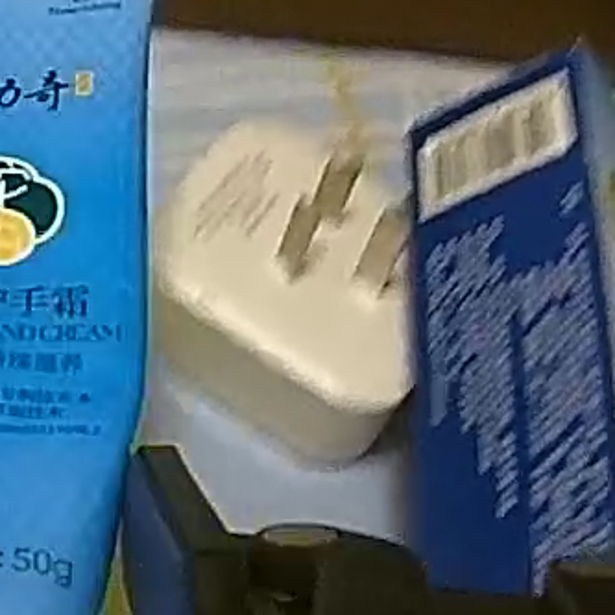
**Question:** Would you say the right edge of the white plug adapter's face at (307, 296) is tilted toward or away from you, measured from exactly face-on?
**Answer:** away

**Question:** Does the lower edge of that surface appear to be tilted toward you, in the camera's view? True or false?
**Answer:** true

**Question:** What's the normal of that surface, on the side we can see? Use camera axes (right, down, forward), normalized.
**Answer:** [0.20, -0.48, -0.85]

